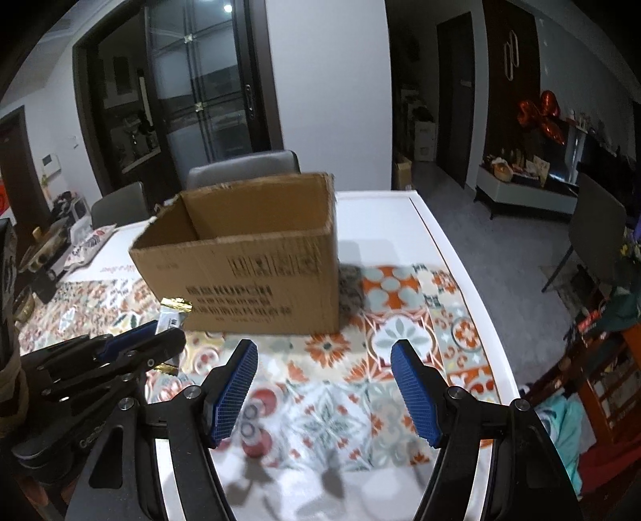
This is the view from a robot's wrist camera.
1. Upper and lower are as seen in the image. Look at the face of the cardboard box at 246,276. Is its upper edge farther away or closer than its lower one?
closer
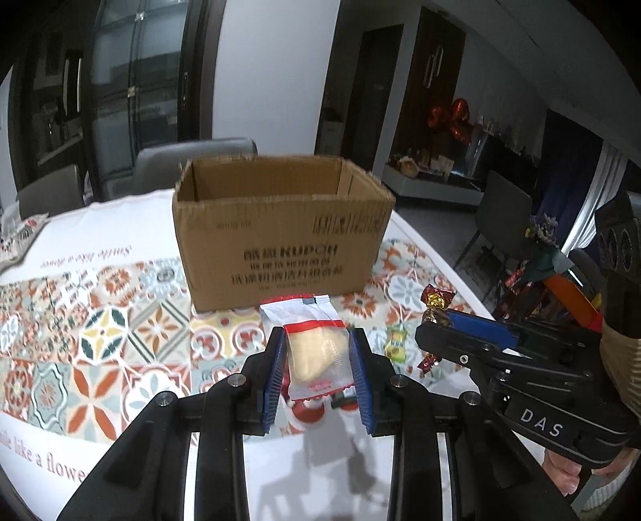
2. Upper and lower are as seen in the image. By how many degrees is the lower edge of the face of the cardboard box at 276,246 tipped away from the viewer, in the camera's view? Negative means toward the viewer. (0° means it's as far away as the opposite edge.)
38
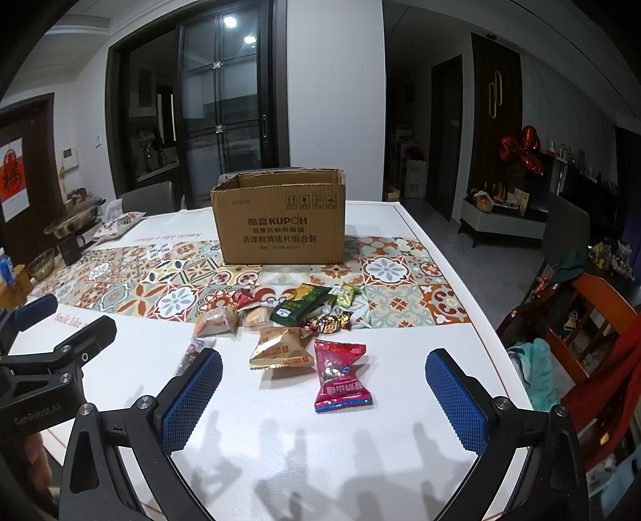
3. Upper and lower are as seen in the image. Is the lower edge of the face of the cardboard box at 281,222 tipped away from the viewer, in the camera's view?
yep
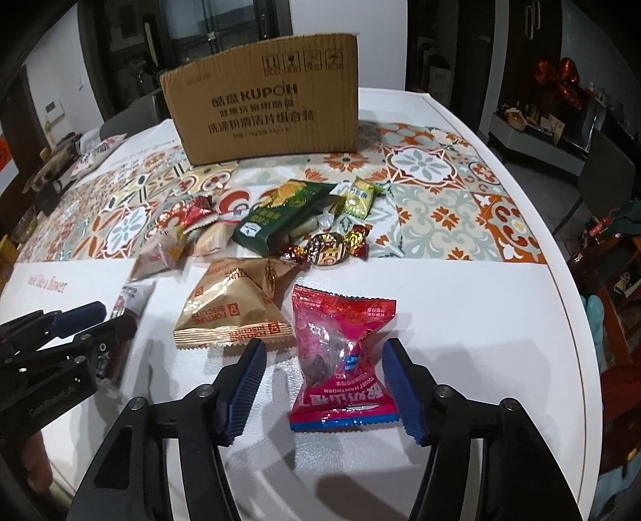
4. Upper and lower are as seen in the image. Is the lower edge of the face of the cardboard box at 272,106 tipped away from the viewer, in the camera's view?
yep
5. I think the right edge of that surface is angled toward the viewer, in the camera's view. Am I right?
yep
